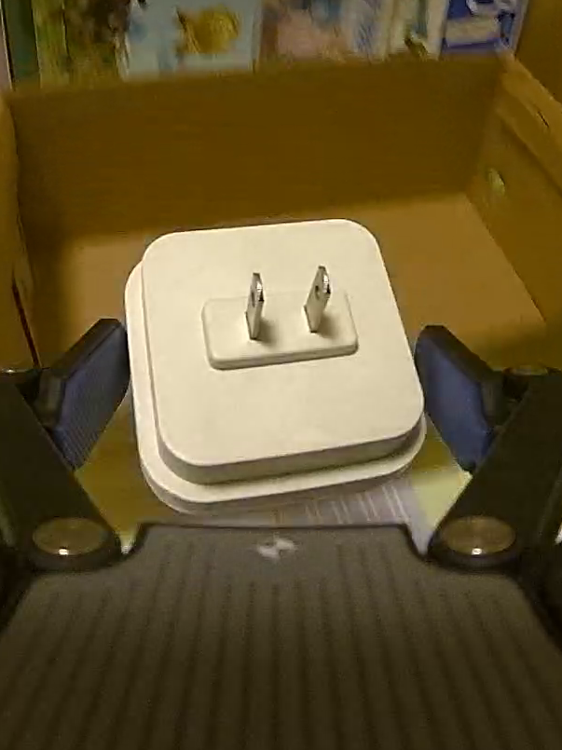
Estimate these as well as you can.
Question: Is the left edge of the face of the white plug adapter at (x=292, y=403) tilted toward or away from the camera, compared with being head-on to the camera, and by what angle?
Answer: Toward by 4°

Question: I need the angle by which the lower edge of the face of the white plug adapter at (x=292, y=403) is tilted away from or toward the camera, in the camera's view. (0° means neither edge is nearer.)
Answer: Toward by 24°

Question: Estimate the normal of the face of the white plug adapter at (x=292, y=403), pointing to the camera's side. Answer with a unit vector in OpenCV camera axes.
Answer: (0.05, -0.44, -0.90)

